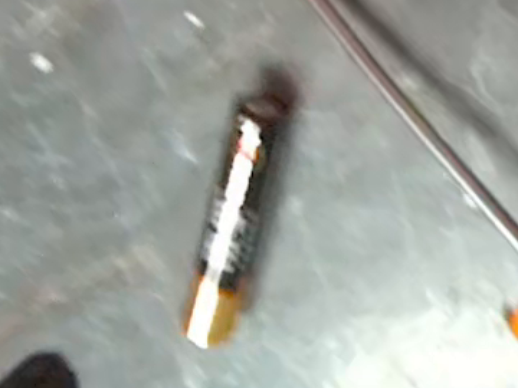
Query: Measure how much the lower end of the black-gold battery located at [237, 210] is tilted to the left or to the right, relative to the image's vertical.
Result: 13° to the left
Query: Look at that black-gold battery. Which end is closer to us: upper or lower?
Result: the upper end
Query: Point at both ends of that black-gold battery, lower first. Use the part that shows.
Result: [205, 347] and [267, 84]
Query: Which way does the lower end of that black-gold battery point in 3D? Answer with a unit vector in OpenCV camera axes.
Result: (-0.19, 0.86, 0.47)
